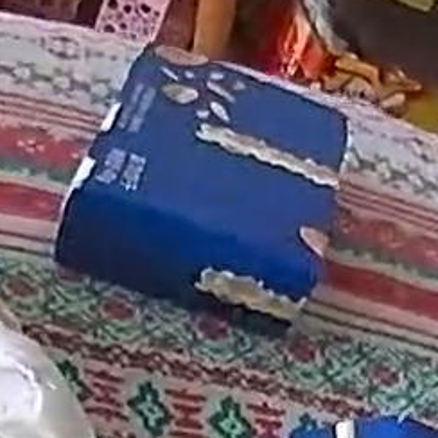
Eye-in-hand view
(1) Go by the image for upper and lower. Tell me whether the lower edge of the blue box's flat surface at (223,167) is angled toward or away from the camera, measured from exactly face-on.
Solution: toward
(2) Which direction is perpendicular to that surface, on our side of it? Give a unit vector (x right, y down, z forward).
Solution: (0.35, -0.78, -0.52)
